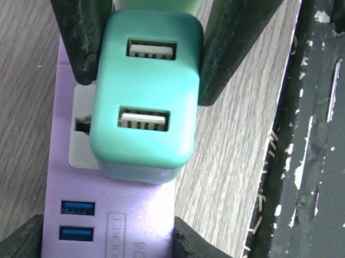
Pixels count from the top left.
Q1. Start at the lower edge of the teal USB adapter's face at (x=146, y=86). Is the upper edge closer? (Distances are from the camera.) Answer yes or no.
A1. No

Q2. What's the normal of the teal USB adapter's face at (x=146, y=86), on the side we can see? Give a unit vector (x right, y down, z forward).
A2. [0.18, -0.26, -0.95]

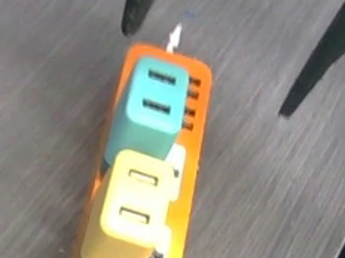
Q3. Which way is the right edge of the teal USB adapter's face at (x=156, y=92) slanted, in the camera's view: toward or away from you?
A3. Away from me

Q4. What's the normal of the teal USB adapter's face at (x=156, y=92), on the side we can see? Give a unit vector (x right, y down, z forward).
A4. [0.35, -0.62, -0.71]

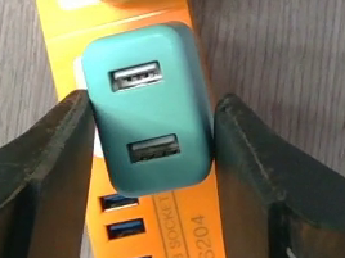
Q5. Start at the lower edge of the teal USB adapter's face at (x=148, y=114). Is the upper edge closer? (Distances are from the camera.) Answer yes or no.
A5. Yes

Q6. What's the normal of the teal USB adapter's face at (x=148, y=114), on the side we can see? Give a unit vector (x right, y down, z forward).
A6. [-0.06, 0.17, -0.98]

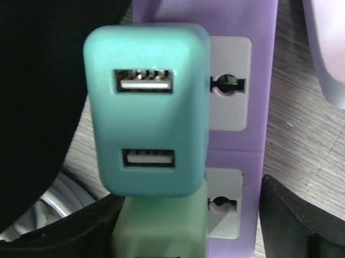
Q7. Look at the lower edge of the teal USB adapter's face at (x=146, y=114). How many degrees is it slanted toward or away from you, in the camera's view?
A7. Away from me by 18 degrees

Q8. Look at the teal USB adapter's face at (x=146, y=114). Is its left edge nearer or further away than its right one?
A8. Further away

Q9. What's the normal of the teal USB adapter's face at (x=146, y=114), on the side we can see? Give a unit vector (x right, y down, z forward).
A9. [-0.09, 0.35, -0.93]

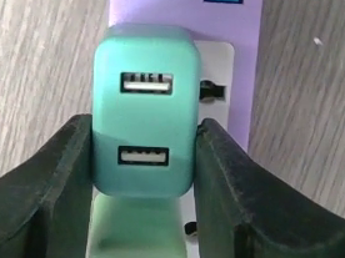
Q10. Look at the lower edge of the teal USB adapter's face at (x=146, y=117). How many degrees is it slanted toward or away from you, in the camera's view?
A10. Away from me by 13 degrees

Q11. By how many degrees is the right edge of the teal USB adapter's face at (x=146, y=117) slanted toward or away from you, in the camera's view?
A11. Away from me by 3 degrees

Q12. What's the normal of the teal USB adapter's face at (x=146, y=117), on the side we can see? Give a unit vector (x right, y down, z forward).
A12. [0.10, 0.25, -0.96]

